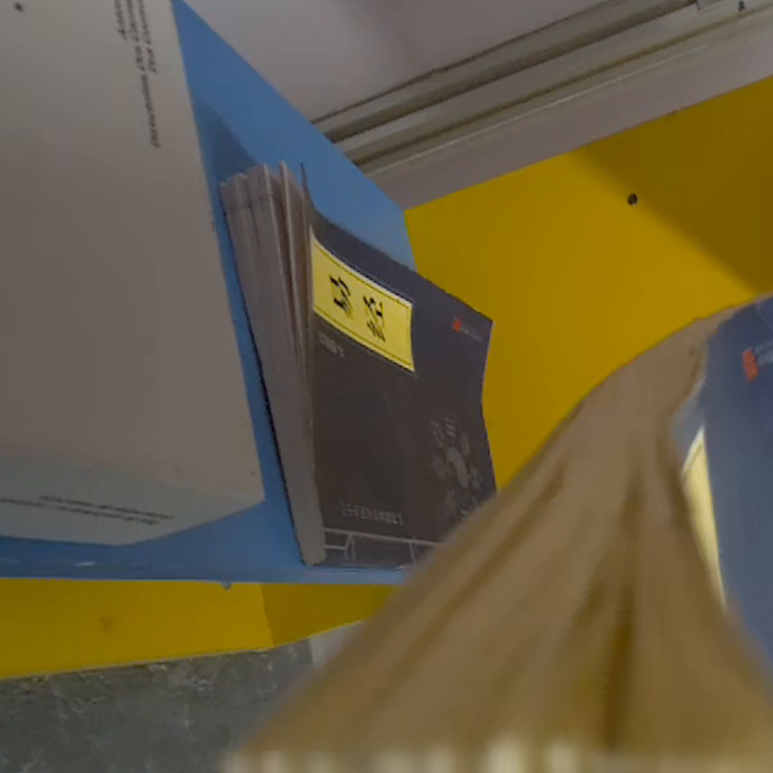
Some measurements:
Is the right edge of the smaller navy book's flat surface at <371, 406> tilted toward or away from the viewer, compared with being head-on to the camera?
Away from the viewer

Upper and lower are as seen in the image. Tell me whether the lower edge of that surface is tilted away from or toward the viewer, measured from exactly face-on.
Toward the viewer

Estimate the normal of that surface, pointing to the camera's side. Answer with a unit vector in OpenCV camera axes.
(0.89, -0.26, -0.39)

